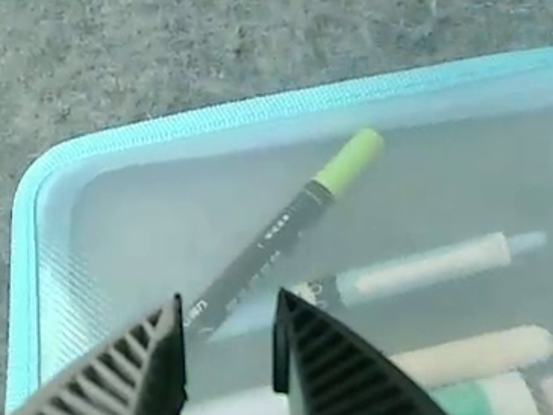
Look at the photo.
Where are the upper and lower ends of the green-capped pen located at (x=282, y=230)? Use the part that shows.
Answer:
(x=377, y=131) and (x=188, y=329)
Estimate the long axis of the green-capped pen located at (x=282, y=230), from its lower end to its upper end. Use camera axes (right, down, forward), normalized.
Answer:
[0.69, -0.72, 0.05]
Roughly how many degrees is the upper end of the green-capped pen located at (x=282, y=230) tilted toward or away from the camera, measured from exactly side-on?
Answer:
Away by 2°
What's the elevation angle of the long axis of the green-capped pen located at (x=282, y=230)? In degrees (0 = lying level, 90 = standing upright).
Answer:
3°
